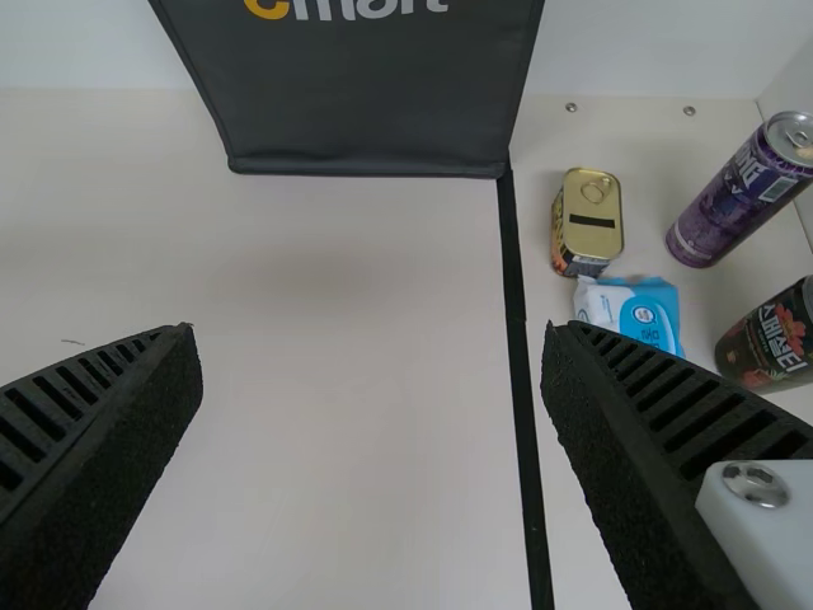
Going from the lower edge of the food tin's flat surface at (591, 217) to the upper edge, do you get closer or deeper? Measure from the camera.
Deeper

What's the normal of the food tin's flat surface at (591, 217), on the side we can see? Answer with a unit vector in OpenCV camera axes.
x=-0.01, y=-0.42, z=-0.91

